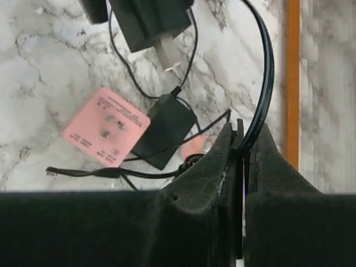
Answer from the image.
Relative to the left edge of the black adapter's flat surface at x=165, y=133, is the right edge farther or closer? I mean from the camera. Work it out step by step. Normal (right, down, forward): x=0.39, y=0.09, z=-0.92
Result: Farther
